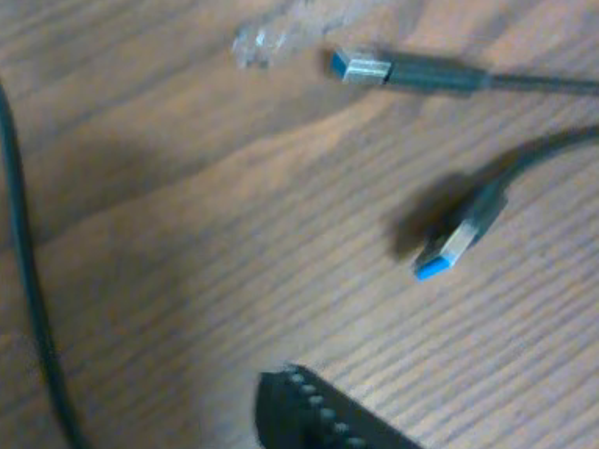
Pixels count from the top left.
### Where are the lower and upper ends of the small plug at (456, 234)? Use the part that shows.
(416, 278) and (499, 187)

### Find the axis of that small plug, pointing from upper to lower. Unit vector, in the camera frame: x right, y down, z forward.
(-0.60, 0.58, -0.55)

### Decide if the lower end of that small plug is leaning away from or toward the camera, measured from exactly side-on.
toward the camera

